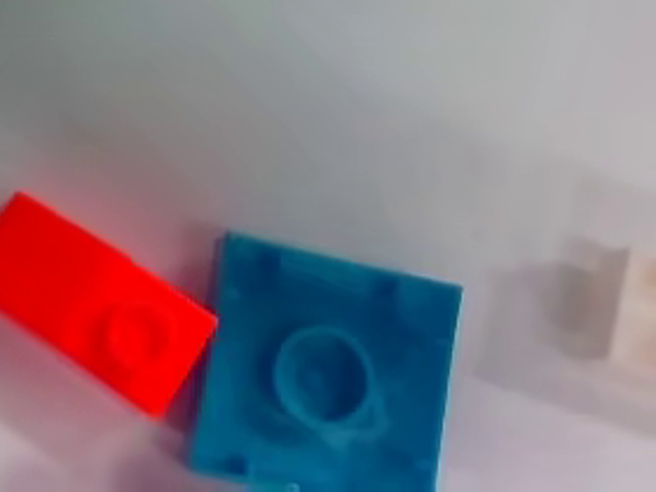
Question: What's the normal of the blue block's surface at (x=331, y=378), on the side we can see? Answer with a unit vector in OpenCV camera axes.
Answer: x=0.22, y=-0.13, z=-0.97

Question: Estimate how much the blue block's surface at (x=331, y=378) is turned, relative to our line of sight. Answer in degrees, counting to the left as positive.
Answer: -13

